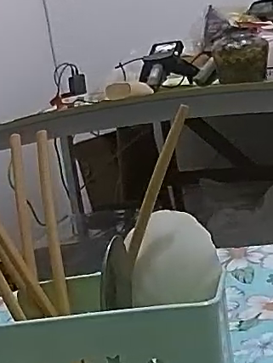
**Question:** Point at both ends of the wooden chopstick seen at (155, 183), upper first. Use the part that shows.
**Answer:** (185, 104) and (128, 264)

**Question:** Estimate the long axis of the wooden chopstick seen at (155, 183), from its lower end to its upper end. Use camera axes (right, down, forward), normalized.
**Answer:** [0.31, -0.95, -0.07]

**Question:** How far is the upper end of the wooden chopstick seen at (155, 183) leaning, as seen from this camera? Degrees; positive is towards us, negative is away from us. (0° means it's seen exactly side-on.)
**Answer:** 4

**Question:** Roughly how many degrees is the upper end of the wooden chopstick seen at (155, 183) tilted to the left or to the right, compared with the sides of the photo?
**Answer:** right by 20 degrees

